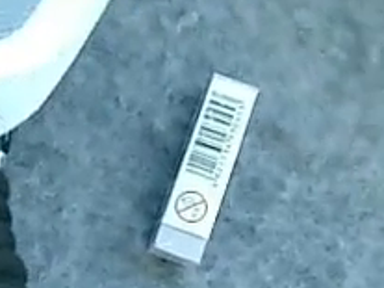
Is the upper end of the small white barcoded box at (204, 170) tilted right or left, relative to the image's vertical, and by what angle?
right by 19 degrees
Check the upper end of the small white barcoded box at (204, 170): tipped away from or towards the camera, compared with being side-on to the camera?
away
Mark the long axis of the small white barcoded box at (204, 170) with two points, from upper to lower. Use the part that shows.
(236, 79) and (173, 259)
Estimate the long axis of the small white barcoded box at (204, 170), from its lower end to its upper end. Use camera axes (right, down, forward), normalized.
(0.31, -0.91, 0.28)
